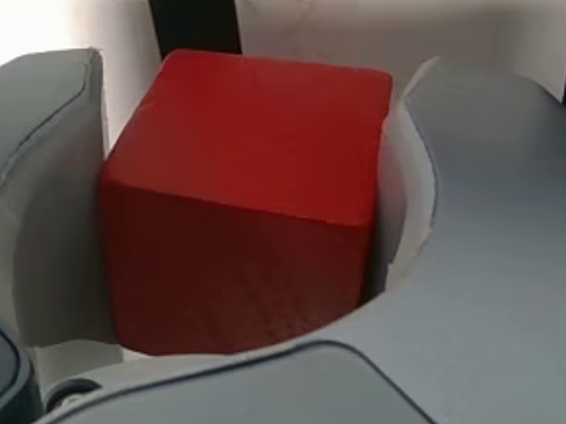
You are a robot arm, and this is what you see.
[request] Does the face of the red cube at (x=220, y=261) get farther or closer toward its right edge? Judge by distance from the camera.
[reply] Closer.
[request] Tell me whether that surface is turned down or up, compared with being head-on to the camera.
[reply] Down.
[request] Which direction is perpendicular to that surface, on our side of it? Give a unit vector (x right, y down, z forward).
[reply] x=-0.17, y=0.59, z=-0.79
